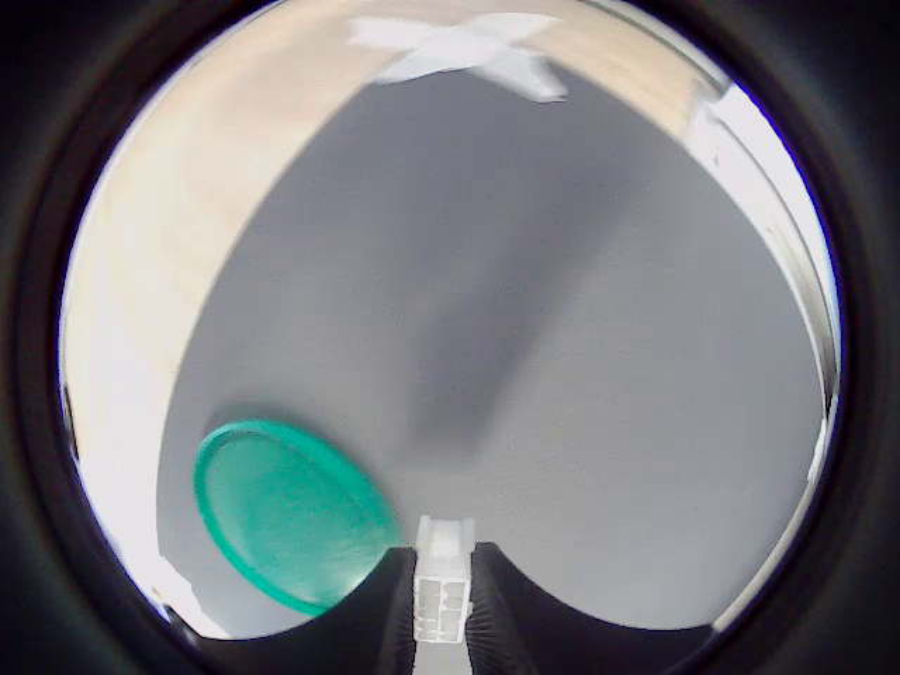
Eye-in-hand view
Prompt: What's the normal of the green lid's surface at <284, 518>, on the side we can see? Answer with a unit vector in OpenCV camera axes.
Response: [-0.05, -0.02, -1.00]

